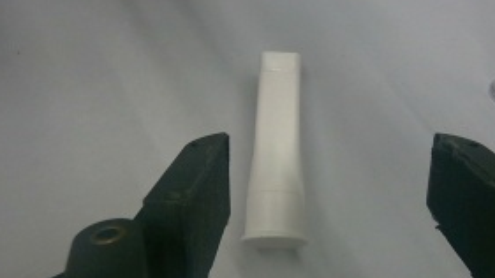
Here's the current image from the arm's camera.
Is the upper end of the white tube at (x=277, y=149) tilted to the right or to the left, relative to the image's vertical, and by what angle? right by 2°
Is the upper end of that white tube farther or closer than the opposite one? farther
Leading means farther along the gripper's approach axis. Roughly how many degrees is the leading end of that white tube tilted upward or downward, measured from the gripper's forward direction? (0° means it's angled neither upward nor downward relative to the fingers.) up by 44°
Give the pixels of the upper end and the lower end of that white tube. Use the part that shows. (x=281, y=53) and (x=273, y=247)
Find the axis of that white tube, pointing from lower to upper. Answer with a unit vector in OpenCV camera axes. [0.07, -0.89, 0.46]
